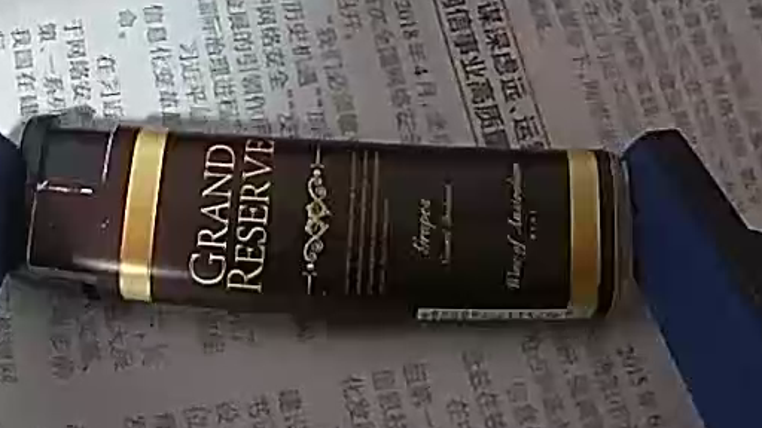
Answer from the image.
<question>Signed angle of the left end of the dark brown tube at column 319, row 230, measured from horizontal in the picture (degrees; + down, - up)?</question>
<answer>-5</answer>
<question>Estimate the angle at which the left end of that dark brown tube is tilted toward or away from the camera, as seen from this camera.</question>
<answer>0°.</answer>
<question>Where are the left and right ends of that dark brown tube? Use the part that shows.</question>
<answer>column 15, row 189 and column 626, row 246</answer>
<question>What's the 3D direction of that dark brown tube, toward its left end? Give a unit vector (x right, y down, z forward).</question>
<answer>(-0.99, -0.08, -0.06)</answer>
